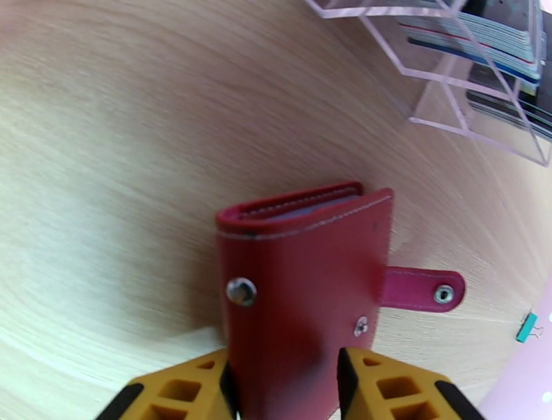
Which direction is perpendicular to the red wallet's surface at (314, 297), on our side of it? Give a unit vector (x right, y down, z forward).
(0.72, 0.14, -0.68)
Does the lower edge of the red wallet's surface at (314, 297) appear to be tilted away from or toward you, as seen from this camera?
Away.
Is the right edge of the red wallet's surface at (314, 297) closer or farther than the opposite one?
Farther.
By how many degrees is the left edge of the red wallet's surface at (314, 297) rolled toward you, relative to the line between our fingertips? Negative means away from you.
48
